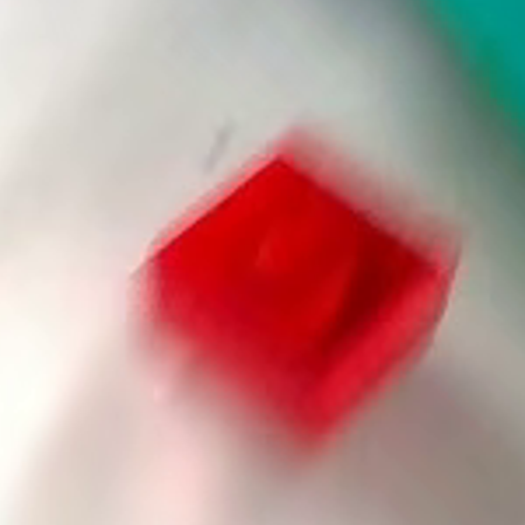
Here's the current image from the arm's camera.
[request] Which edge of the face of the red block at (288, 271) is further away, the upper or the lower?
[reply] The upper edge.
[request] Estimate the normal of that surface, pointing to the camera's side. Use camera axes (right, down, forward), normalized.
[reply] (0.00, -0.43, -0.90)
